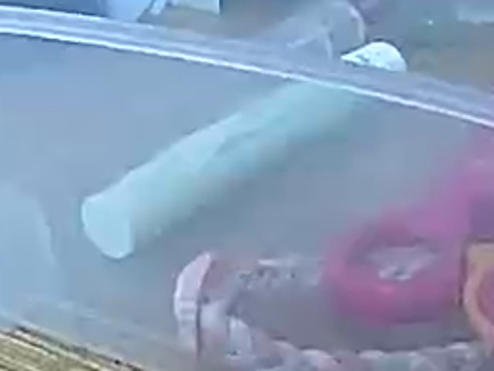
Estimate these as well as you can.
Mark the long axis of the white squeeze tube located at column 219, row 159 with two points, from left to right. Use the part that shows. column 86, row 240 and column 354, row 84
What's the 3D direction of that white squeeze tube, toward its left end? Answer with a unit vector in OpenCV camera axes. [-0.60, 0.33, 0.73]
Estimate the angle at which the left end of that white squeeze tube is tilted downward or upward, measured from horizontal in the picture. Down by 30°
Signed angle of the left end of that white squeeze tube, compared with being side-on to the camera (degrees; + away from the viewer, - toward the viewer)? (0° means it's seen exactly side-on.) 48
